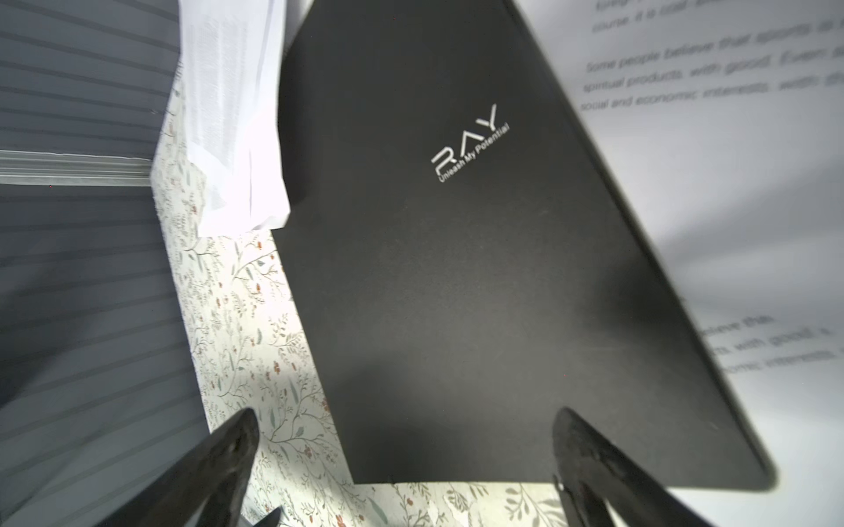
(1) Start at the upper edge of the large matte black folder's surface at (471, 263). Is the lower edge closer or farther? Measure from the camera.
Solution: farther
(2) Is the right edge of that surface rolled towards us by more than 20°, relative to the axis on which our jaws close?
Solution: yes
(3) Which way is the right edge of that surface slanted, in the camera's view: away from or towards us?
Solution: towards us
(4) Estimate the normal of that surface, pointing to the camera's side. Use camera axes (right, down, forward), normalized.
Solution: [-0.60, 0.15, -0.78]
